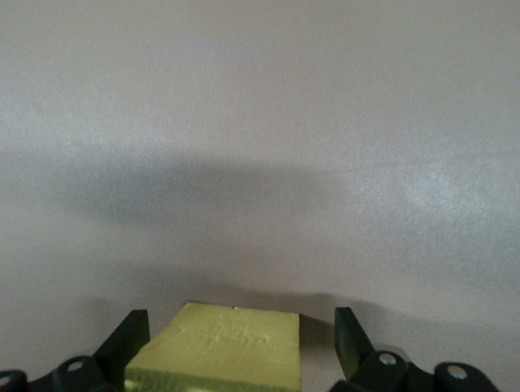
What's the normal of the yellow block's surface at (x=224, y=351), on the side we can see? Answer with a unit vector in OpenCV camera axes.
[0.06, -1.00, -0.04]

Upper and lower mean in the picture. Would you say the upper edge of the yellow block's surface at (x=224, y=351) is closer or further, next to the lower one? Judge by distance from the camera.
further

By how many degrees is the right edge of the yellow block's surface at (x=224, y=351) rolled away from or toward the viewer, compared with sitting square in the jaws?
4° away from the viewer

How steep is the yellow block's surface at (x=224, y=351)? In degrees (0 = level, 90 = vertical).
89°

